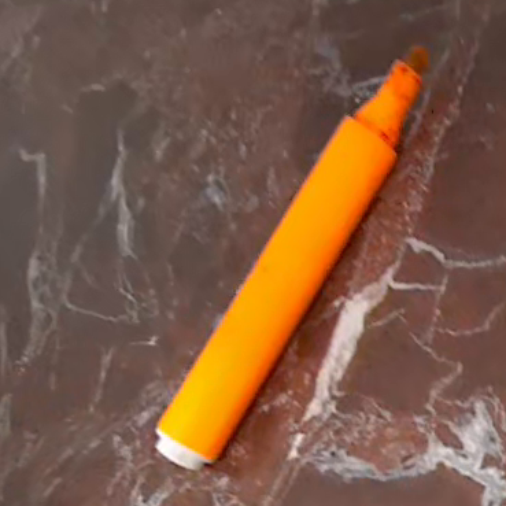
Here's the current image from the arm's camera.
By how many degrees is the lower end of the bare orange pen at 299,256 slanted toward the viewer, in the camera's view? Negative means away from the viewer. 2
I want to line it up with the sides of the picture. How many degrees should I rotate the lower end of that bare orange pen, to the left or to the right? turn it right by 30°
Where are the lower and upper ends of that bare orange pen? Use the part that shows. 178,464 and 421,48
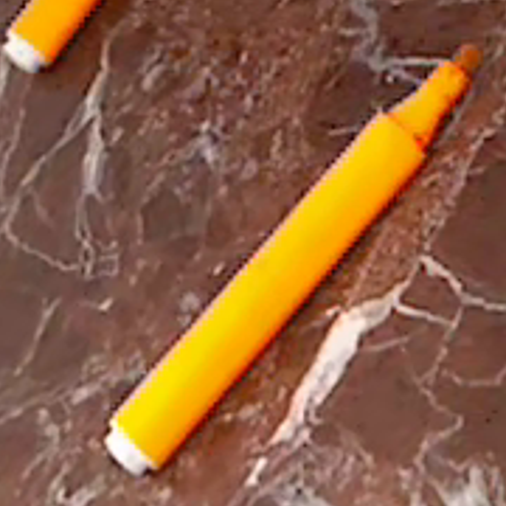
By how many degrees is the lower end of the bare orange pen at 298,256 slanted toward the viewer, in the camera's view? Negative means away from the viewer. 0
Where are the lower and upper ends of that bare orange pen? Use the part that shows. 118,464 and 472,56
